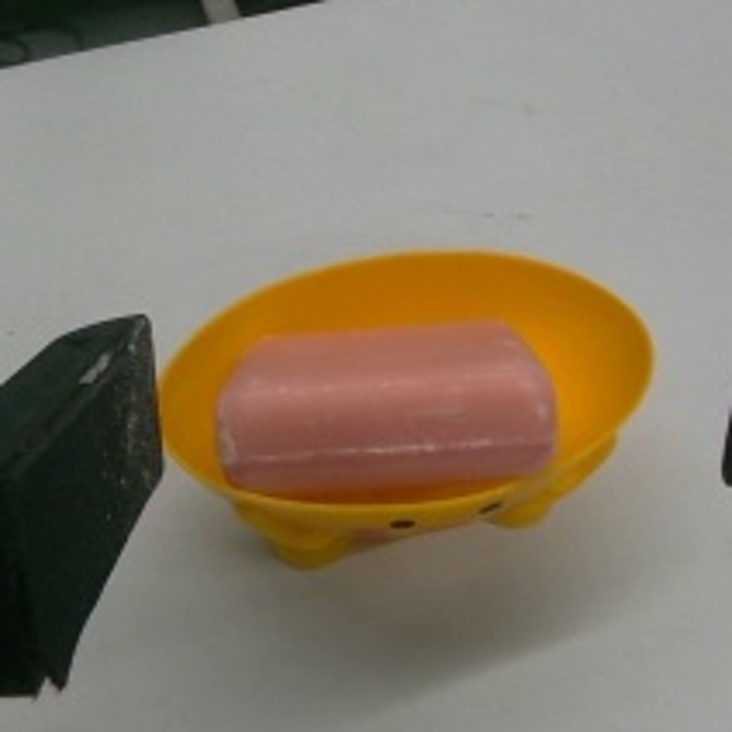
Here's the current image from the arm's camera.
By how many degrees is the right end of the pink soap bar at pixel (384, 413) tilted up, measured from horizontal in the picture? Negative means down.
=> 5
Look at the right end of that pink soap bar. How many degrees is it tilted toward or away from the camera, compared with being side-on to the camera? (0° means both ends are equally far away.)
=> away from the camera by 1°
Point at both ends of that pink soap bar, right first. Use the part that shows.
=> (552, 399) and (218, 426)
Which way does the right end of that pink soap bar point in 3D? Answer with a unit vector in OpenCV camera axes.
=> [1.00, -0.08, 0.00]
